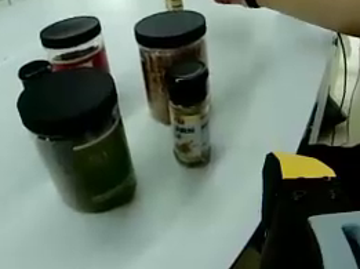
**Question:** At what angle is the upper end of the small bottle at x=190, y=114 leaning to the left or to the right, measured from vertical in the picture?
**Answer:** Left by 2°

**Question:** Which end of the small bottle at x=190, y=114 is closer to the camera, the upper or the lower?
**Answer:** Upper

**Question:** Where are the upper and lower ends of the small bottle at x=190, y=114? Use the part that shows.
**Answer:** x=187, y=61 and x=191, y=167

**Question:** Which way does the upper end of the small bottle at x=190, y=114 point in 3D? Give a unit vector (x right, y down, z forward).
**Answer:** x=-0.06, y=-0.77, z=-0.63

